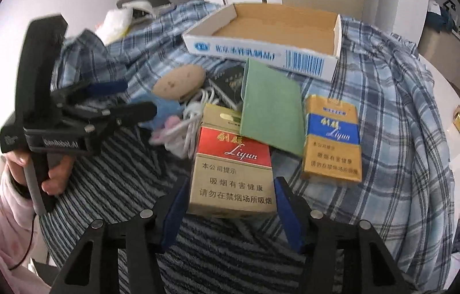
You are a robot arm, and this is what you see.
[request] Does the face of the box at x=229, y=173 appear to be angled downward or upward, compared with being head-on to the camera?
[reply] up
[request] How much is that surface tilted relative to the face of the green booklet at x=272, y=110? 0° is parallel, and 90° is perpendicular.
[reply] 23 degrees
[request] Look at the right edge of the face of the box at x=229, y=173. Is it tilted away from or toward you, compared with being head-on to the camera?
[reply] away
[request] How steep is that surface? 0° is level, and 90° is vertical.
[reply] 23 degrees
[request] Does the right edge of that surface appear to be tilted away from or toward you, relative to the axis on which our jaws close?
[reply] away
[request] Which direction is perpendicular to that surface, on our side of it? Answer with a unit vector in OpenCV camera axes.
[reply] [0.17, -0.63, -0.76]
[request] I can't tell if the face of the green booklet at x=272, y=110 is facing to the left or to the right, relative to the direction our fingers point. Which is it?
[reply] right
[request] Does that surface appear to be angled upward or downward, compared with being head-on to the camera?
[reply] up
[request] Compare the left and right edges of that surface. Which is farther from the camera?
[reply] right
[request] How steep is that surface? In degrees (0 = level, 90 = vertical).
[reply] 32 degrees
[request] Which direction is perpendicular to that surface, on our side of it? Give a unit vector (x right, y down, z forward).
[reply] [0.32, -0.29, -0.90]
